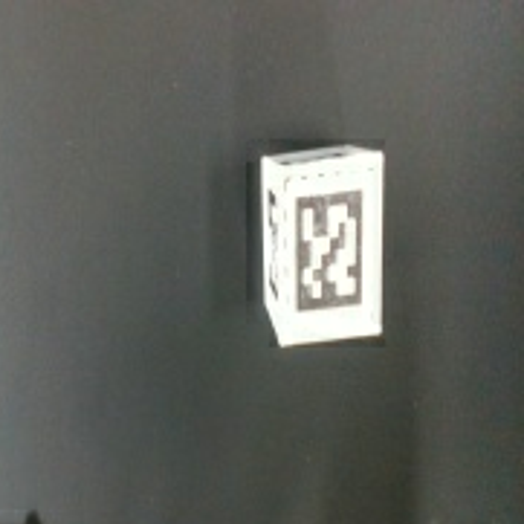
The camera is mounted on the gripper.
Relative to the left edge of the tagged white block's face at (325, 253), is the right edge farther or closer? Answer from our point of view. Farther.
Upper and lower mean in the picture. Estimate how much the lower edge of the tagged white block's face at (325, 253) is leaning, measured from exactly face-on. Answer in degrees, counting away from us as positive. 9
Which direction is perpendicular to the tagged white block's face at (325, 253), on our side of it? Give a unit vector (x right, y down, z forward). x=0.12, y=0.17, z=-0.98
